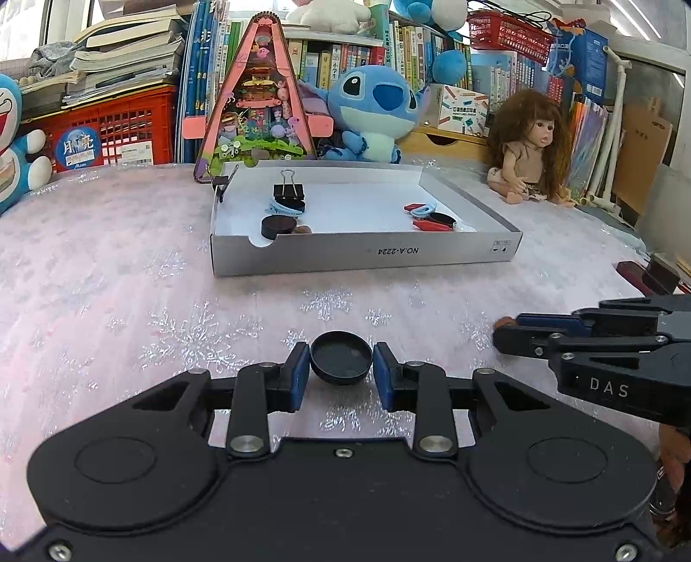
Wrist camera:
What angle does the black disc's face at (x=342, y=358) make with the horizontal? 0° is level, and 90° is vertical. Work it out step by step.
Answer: Normal (right, down, forward): x=0.12, y=-0.69, z=-0.72
Up: x=0.13, y=-0.81, z=-0.58
Result: 11 degrees.
